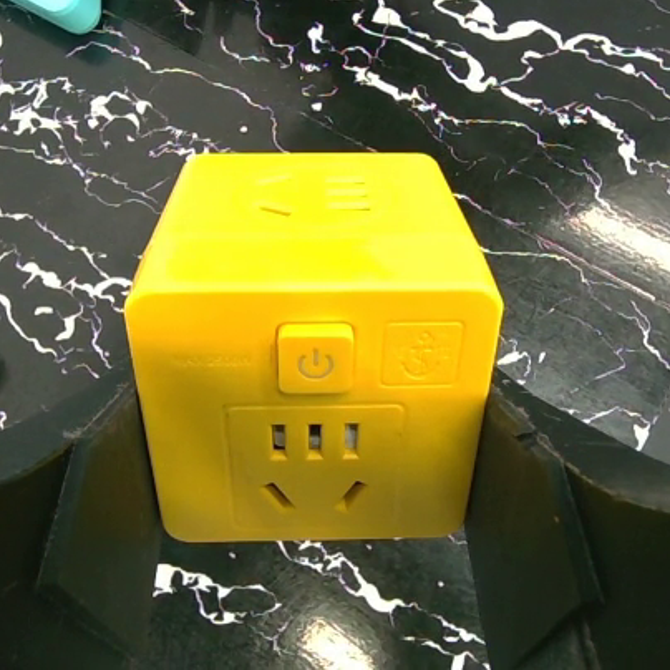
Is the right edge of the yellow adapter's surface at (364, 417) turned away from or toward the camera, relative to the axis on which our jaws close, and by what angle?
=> away from the camera by 2°
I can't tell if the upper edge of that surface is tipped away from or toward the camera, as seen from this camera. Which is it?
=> toward the camera
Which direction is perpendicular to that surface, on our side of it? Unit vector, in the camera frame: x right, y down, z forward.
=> x=0.04, y=0.57, z=-0.82
